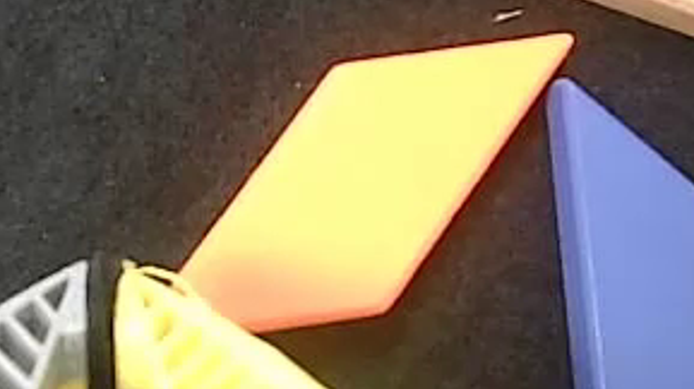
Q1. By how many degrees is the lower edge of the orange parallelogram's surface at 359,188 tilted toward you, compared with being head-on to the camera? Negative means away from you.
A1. 10

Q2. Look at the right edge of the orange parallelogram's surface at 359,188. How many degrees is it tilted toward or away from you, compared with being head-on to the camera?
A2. Away from me by 9°.

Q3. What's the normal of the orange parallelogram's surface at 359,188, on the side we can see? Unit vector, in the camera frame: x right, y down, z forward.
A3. x=0.15, y=-0.17, z=-0.97

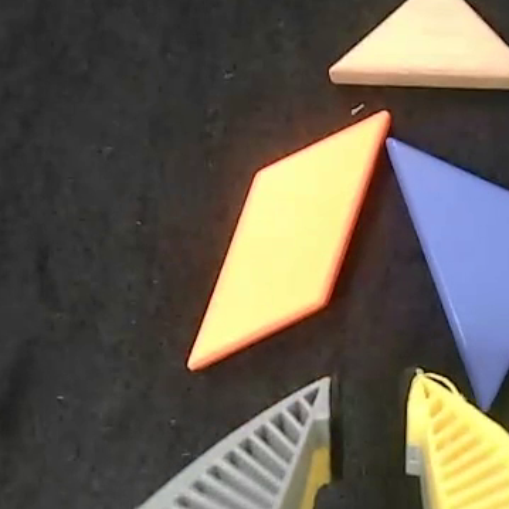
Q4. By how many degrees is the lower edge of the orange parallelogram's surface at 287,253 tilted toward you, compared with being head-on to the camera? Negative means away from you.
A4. 9

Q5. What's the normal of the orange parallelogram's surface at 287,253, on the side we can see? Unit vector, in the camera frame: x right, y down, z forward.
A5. x=-0.24, y=-0.15, z=-0.96

